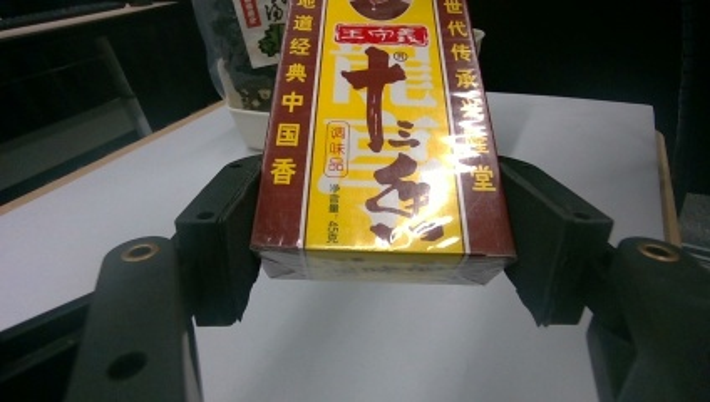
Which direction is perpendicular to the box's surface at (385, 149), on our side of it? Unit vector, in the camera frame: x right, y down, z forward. (0.03, -0.45, -0.89)
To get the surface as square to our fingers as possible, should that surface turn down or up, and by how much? turn it 44° down
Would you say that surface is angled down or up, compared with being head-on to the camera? up
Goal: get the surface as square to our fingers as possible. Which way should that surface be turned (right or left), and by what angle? turn it 2° left
